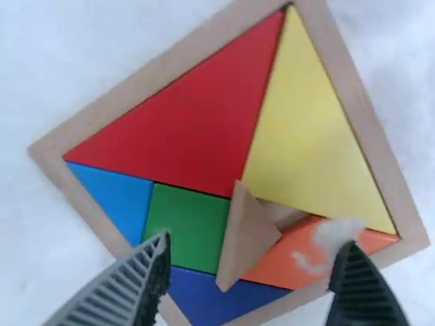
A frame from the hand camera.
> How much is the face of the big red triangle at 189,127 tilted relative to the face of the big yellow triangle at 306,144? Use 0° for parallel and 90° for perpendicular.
3 deg
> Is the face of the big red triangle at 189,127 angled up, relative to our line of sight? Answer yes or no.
No
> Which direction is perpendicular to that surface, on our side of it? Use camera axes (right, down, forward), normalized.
x=0.06, y=0.26, z=-0.96
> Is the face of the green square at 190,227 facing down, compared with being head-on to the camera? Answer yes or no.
Yes
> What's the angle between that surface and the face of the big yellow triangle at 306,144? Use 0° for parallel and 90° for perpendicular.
4 deg
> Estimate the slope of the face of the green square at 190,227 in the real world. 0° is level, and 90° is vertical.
1 deg
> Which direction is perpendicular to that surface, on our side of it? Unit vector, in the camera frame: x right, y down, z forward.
x=0.05, y=0.29, z=-0.95
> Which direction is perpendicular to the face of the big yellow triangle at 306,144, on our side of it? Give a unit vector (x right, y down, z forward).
x=0.10, y=0.26, z=-0.96
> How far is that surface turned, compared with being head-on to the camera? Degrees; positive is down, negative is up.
13
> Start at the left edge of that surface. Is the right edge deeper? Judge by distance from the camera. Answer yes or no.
Yes
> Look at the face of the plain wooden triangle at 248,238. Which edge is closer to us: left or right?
Left
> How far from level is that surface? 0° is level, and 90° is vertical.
16 deg
